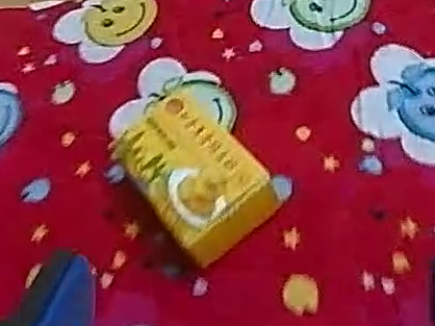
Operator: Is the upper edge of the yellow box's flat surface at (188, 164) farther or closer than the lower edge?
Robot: farther
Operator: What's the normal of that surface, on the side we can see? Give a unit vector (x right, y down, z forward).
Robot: (-0.28, -0.50, -0.82)
